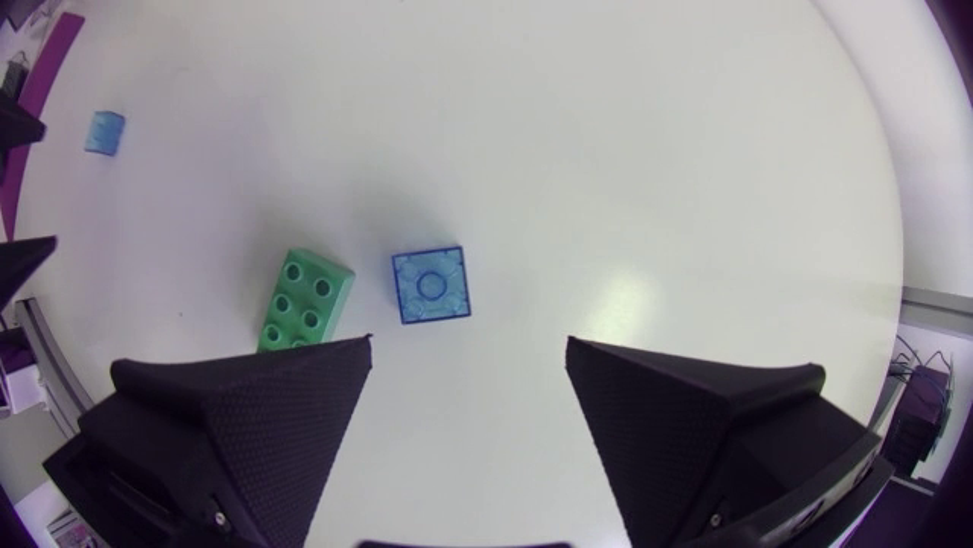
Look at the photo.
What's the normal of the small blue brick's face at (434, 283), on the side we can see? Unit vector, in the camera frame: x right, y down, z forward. x=0.13, y=0.07, z=-0.99
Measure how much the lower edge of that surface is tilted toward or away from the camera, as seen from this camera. Away by 6 deg.
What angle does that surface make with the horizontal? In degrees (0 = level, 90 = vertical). 2 deg.
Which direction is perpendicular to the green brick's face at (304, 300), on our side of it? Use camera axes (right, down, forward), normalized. x=0.15, y=0.10, z=-0.98
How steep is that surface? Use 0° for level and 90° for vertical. 2 deg.
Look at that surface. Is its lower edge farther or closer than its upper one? Farther.
